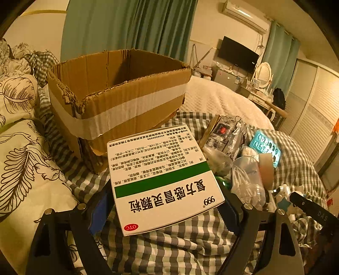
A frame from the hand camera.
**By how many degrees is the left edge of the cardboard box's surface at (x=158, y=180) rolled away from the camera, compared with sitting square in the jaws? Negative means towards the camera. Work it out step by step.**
Normal (right, down, forward): [0.08, -0.61, -0.79]
Line between the fingertips: [1.00, 0.01, 0.05]
Result: -2

